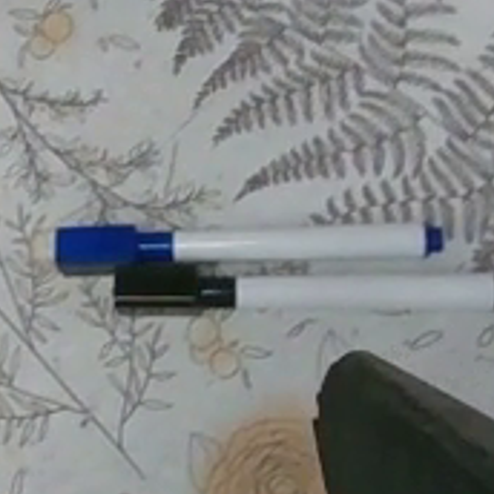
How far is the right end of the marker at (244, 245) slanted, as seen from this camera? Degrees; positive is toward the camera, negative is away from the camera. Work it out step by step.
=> Ends: right (443, 240); left (55, 249)
Axis, left to right (right, down, forward): [1.00, -0.02, 0.01]
Result: -1
